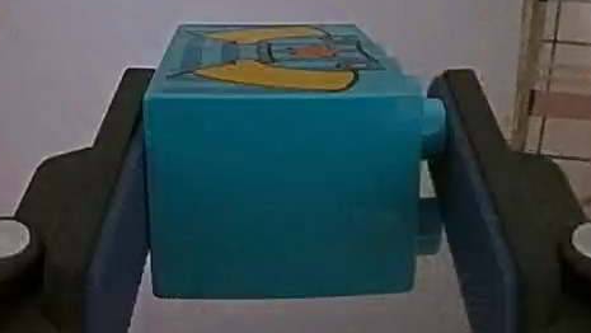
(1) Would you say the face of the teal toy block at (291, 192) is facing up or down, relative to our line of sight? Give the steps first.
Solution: Normal (right, down, forward): (0.02, 0.33, -0.94)
Result: Down
